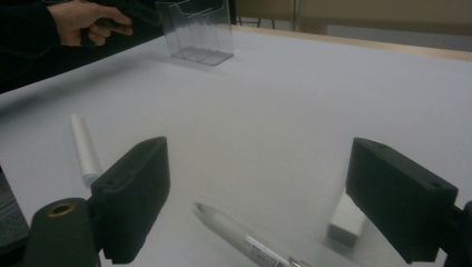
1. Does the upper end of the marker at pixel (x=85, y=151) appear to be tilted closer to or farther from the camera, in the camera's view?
farther from the camera
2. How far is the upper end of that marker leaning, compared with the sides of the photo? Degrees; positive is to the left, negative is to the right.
17
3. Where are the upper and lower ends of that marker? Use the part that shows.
(x=74, y=114) and (x=96, y=186)
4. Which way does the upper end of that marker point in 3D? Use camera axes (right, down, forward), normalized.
(-0.58, -0.43, 0.69)
